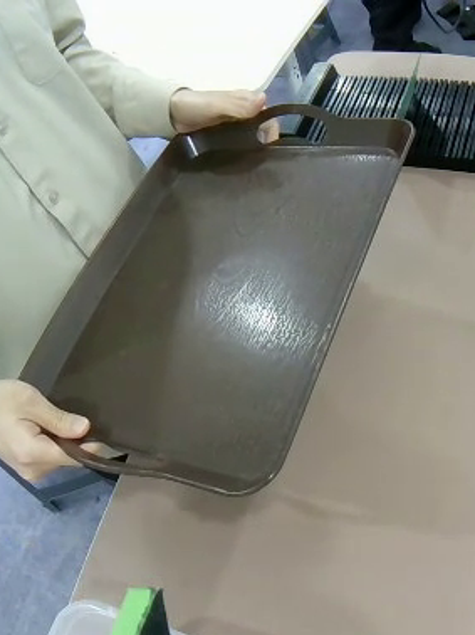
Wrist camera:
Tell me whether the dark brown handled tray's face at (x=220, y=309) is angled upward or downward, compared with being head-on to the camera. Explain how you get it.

Normal (right, down, forward): x=-0.38, y=-0.54, z=-0.75
Result: upward

